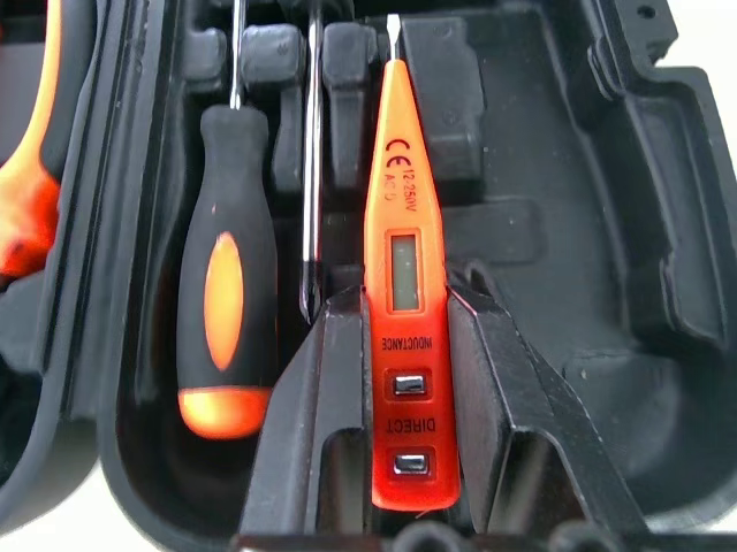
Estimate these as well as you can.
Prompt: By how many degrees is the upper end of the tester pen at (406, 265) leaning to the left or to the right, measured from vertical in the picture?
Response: 3° left

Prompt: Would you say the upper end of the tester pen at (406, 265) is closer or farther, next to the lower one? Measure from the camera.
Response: Farther

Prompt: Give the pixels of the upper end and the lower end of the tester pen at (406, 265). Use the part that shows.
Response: (395, 15) and (417, 511)

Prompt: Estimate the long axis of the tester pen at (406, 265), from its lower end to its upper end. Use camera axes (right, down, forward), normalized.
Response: (-0.01, -0.93, 0.36)

